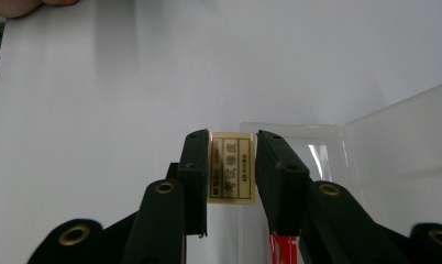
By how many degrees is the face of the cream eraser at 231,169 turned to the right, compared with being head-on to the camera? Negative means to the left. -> 5
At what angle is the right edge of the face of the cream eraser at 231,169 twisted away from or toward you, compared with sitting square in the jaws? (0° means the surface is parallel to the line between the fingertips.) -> 0 degrees
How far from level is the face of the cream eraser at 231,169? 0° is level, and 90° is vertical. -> 15 degrees
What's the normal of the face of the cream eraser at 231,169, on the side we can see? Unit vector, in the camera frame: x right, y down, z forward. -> x=0.05, y=-0.15, z=-0.99
